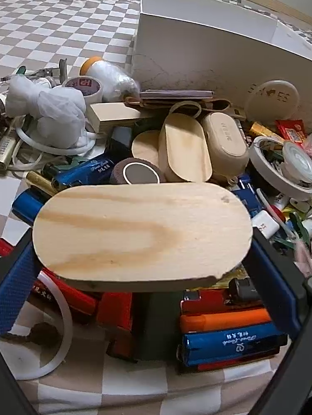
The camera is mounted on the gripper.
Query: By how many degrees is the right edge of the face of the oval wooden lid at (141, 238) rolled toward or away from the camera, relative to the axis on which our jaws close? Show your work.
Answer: Normal (right, down, forward): [0.03, -0.46, -0.89]
Line between the fingertips: [1.00, 0.00, 0.07]
Result: 2° toward.
